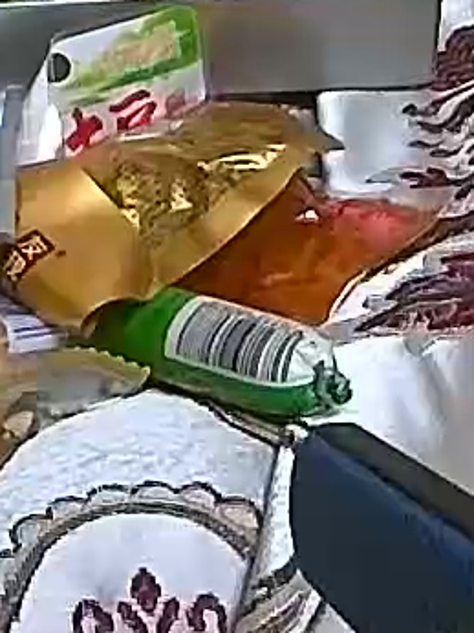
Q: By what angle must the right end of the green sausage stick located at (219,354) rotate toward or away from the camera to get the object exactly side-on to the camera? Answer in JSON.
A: {"turn": "away", "degrees": 28}
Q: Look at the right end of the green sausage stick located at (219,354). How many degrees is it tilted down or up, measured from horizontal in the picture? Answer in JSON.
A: {"direction": "down", "degrees": 18}
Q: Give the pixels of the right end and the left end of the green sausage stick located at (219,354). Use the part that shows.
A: (349,396) and (89,311)
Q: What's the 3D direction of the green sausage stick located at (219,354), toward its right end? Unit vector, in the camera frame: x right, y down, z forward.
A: [0.85, 0.26, -0.46]
